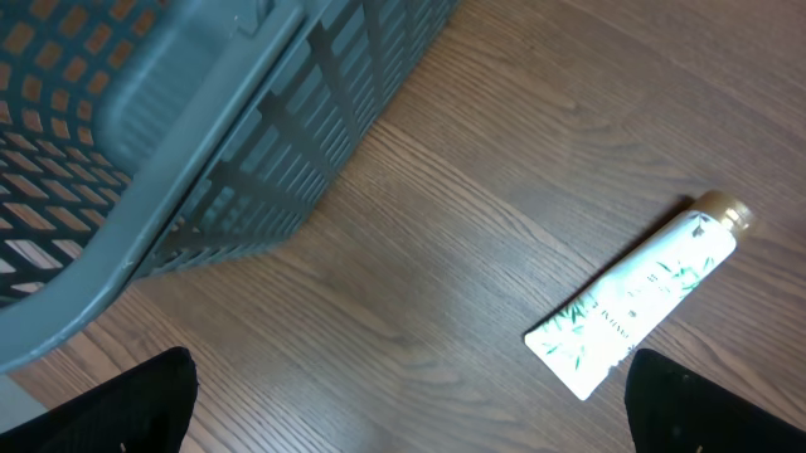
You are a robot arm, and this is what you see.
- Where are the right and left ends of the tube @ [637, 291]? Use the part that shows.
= [738, 200] and [550, 370]
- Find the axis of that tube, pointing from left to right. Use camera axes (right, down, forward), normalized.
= x=0.69, y=-0.71, z=-0.13
